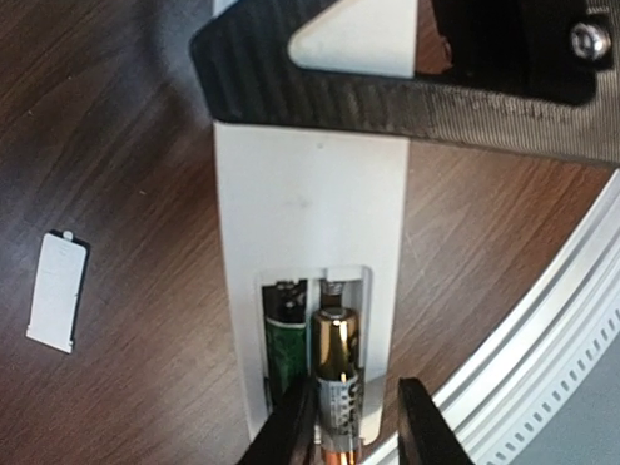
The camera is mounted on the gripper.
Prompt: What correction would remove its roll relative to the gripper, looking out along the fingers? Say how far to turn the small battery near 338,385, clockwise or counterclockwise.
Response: Turn it clockwise by 1 deg

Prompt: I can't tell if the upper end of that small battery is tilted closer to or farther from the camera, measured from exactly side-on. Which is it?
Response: Closer to the camera

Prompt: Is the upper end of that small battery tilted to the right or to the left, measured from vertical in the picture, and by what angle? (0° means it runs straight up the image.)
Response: To the left by 2 deg

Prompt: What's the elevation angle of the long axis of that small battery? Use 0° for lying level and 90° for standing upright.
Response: 4 deg

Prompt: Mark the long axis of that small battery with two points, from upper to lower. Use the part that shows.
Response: 335,306 and 341,464

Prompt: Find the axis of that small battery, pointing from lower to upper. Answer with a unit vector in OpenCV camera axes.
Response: (-0.04, -0.95, -0.31)

